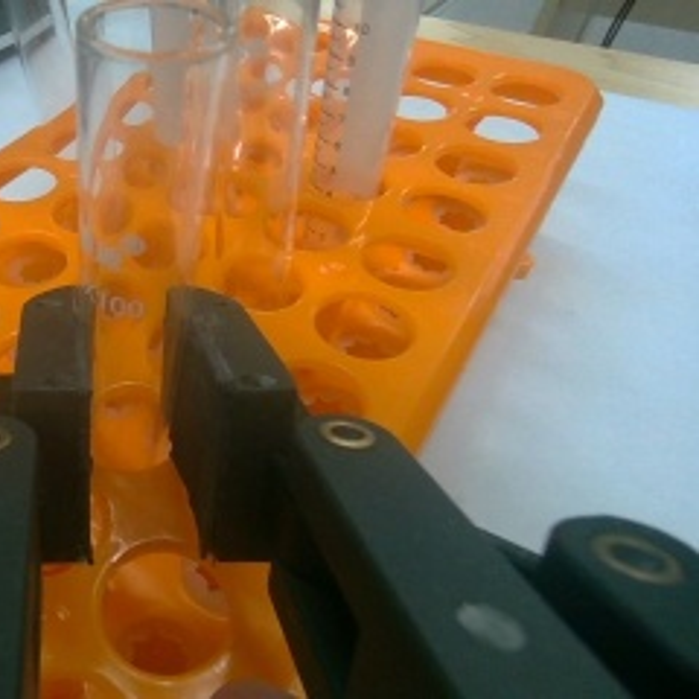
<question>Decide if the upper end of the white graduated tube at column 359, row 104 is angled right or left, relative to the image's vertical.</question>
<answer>right</answer>
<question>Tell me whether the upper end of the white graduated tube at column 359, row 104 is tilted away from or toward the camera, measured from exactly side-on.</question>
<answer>toward</answer>
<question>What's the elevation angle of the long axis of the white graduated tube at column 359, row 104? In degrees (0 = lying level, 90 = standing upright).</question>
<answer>85°</answer>
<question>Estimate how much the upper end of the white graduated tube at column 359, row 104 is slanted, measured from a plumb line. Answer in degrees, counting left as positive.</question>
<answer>5</answer>
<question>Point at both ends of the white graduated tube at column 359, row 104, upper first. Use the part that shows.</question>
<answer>column 376, row 0 and column 343, row 198</answer>
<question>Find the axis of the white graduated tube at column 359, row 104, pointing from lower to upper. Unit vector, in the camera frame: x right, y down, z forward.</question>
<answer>x=0.14, y=-0.69, z=-0.71</answer>
